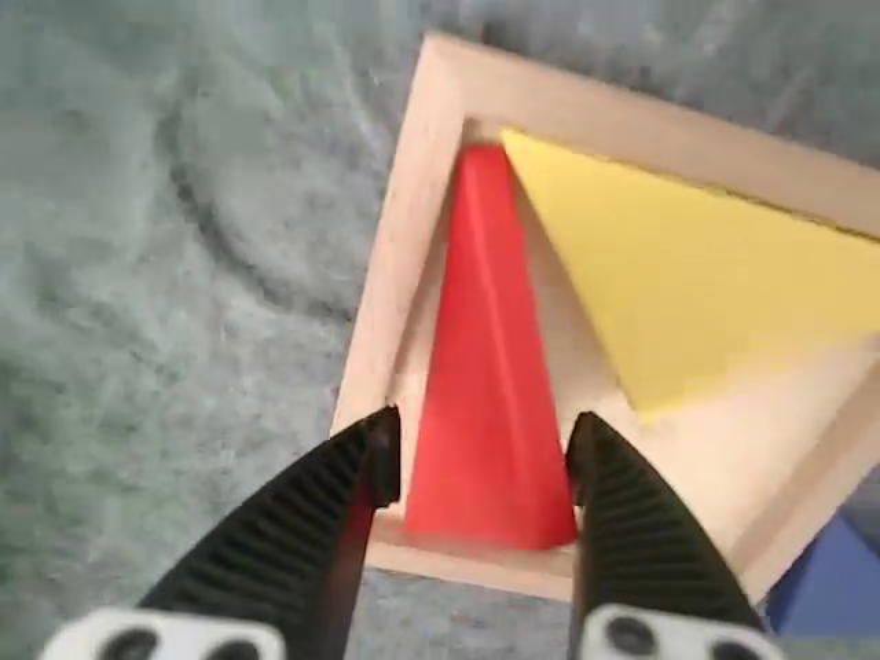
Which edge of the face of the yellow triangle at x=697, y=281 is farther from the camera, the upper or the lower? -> Lower
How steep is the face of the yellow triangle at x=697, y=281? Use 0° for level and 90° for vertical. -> 2°
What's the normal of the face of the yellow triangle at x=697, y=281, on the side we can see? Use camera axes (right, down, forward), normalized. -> [0.00, 0.52, -0.86]
